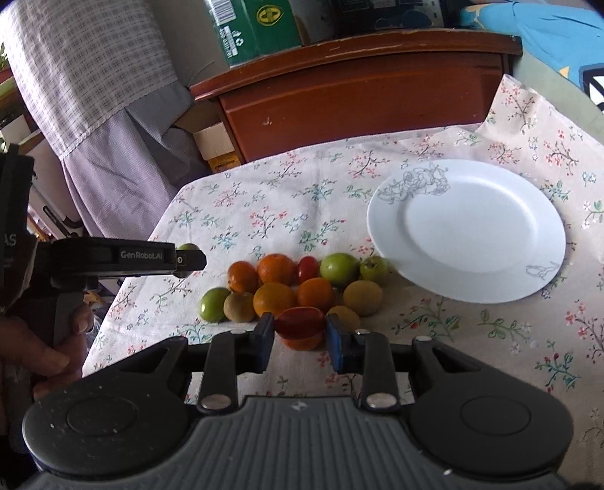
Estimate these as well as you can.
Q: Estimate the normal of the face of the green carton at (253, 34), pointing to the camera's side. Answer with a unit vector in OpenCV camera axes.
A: (-0.23, 0.70, -0.68)
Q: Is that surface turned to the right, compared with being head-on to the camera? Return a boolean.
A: false
